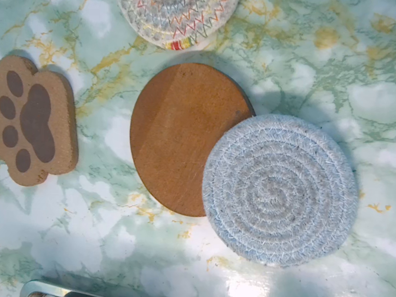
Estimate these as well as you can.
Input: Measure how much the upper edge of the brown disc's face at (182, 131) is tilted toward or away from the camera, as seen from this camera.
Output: toward by 4°
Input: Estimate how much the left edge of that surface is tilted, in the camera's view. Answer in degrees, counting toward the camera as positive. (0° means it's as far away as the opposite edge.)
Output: -31
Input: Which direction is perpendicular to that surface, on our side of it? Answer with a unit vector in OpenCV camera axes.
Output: (-0.47, 0.11, -0.88)
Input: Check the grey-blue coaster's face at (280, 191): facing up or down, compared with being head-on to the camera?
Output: down
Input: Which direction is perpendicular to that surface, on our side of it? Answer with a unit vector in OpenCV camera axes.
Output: (-0.37, 0.17, -0.91)
